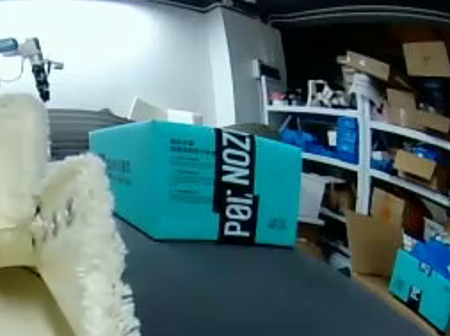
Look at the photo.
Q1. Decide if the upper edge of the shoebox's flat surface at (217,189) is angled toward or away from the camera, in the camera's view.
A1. toward

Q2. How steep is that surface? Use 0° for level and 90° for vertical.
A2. 89 degrees

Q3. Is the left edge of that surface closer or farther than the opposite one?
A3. closer

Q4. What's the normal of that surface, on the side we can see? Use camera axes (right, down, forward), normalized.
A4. (0.52, 0.08, -0.85)

